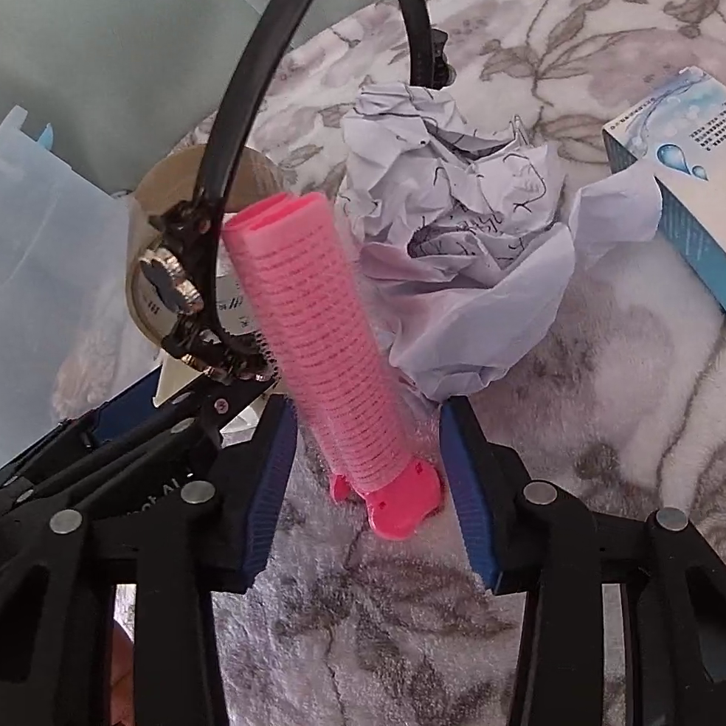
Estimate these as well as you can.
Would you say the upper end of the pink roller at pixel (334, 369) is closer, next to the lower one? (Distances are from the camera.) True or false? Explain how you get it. Ends: upper (263, 200); lower (411, 535)
Axis, lower to upper (right, down, forward): [-0.28, -0.73, -0.63]
Result: True
